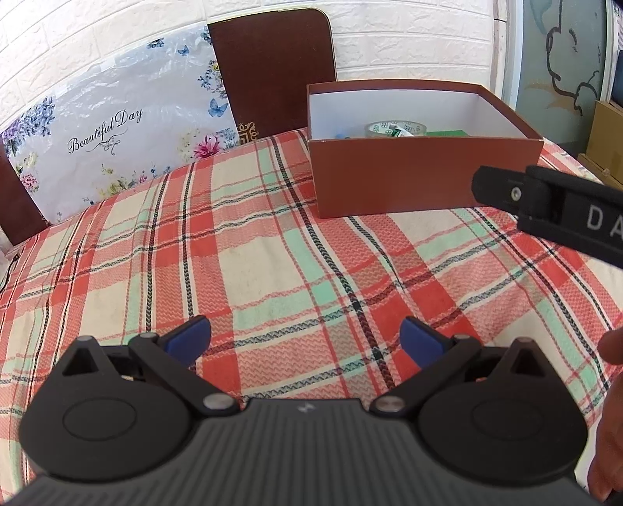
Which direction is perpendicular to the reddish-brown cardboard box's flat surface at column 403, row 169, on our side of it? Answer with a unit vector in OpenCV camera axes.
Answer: x=0.01, y=0.80, z=-0.60
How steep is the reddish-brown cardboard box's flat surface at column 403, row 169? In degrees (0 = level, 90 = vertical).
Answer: 85 degrees.
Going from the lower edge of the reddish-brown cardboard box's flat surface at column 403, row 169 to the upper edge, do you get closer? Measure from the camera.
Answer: Yes.
